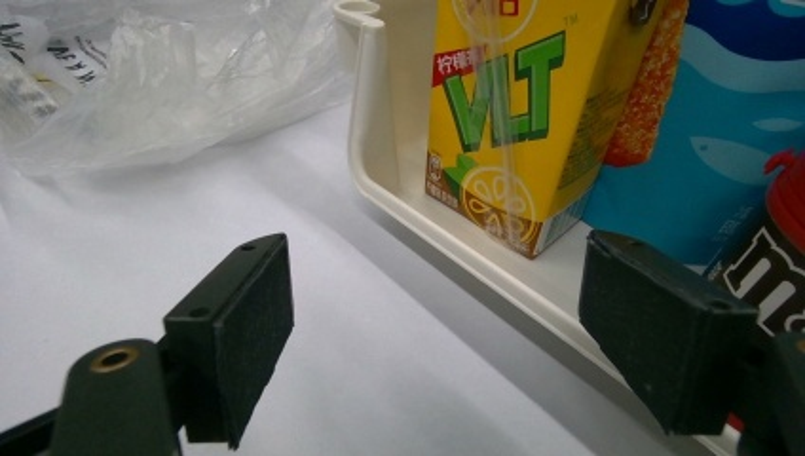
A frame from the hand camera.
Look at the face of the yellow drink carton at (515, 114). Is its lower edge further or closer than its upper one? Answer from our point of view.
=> Further
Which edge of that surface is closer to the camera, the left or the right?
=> Right
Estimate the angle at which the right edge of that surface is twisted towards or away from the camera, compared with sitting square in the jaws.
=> Towards by 44°
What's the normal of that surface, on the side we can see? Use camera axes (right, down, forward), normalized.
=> x=-0.69, y=0.43, z=-0.57
